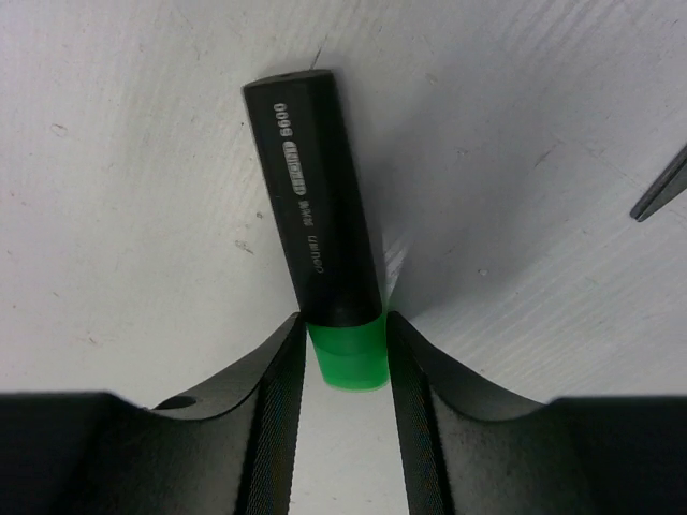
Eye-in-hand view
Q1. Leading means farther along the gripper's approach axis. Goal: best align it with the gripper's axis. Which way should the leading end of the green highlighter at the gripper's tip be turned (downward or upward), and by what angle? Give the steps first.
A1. Ends: upper (289, 73); lower (358, 393)
Axis, lower to upper (right, down, forward): x=-0.17, y=-0.86, z=-0.48
Fingers: x=0.01, y=-0.76, z=0.65
Result: turn it 70 deg downward

